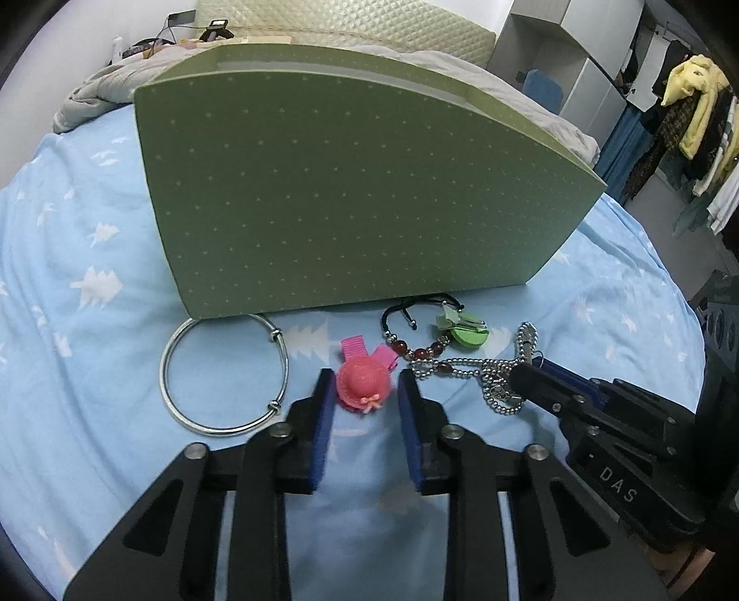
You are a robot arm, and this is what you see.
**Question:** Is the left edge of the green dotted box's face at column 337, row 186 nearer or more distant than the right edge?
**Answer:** Nearer

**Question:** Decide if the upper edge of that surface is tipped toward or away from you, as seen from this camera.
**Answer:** Toward

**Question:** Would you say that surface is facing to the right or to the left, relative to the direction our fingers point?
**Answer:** Right

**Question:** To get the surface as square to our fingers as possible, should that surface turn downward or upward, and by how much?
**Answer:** Turn it 41° up

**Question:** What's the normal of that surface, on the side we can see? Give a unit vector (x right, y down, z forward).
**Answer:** (0.32, 0.79, -0.53)

